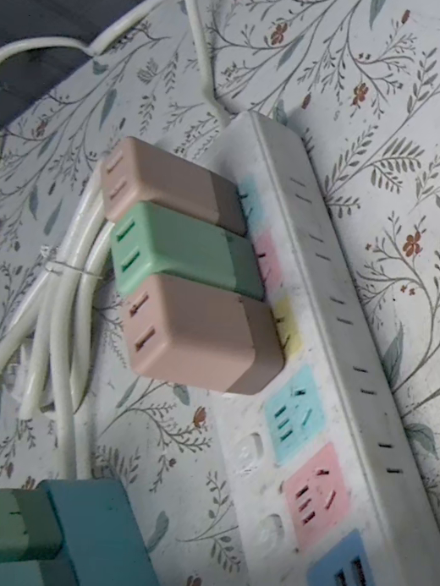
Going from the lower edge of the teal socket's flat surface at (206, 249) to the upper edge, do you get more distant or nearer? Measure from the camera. More distant
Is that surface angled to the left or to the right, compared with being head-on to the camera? Right
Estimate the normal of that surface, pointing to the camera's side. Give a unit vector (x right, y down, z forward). (0.51, -0.63, -0.59)
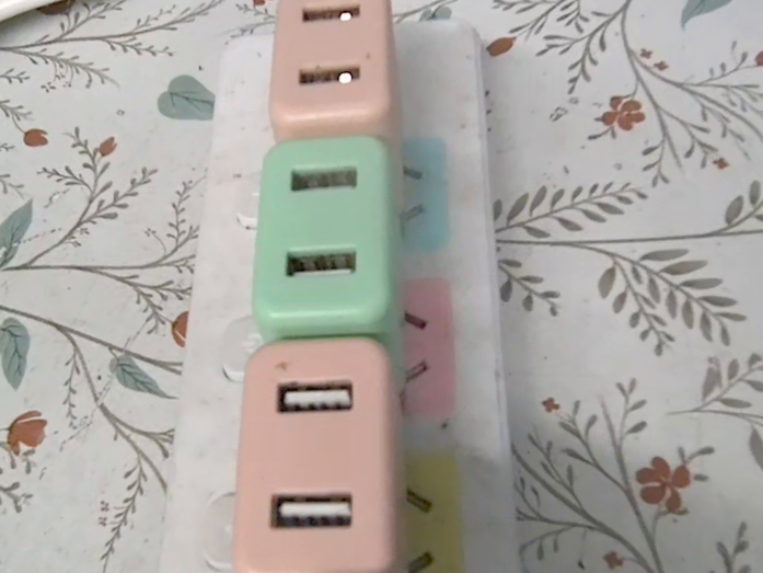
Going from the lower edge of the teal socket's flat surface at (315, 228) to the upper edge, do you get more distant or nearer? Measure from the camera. More distant
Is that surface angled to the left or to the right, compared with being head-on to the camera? Left
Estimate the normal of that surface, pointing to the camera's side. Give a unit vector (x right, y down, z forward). (-0.08, -0.53, -0.85)
